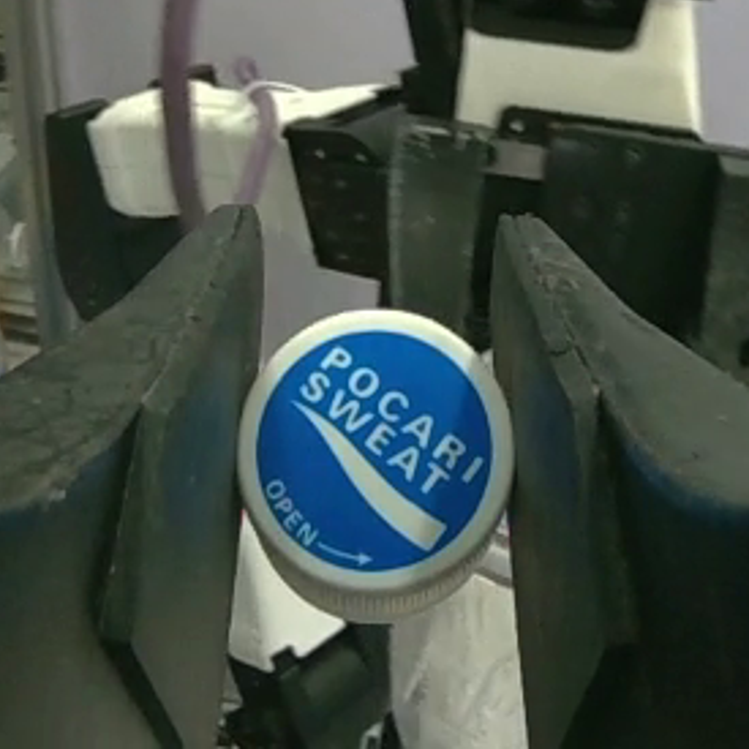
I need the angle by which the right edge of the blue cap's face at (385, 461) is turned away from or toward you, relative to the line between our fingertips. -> 1° toward me
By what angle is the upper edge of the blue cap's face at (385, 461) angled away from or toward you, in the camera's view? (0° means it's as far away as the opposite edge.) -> 3° away from me
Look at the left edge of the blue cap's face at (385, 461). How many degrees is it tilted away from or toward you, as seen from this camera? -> 1° away from me
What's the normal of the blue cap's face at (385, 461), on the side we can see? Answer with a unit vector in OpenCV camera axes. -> x=-0.03, y=-0.12, z=-0.99
